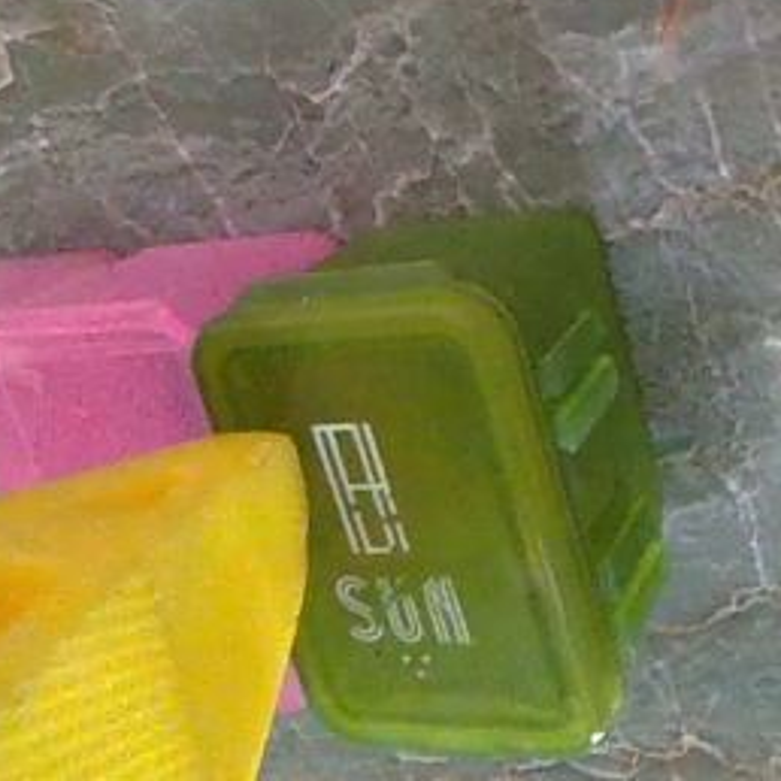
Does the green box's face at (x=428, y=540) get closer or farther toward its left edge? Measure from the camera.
farther
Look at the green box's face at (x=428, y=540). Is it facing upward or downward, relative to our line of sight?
down
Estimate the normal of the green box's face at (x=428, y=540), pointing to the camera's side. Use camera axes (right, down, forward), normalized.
[-0.46, 0.50, -0.73]
